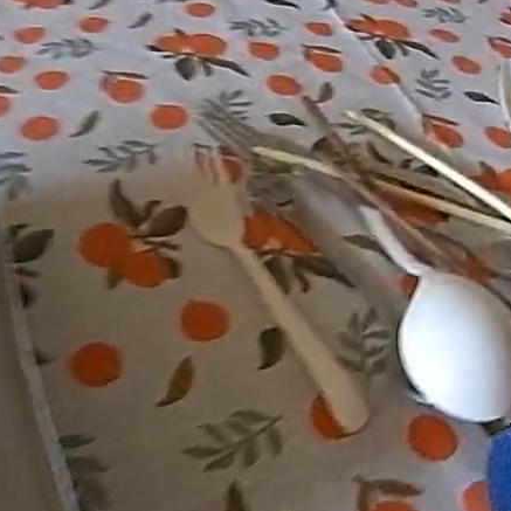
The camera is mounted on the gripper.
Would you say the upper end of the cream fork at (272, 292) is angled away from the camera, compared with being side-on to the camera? Yes
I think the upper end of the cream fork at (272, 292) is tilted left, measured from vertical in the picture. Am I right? Yes
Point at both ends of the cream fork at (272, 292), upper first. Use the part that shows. (182, 158) and (361, 427)
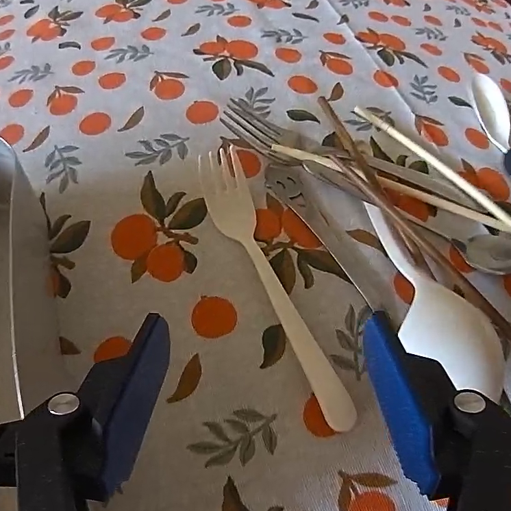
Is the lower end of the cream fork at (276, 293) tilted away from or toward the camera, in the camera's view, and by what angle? Toward the camera by 23 degrees
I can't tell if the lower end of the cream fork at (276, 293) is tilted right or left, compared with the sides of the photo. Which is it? Right
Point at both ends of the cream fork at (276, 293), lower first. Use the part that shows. (350, 430) and (204, 154)
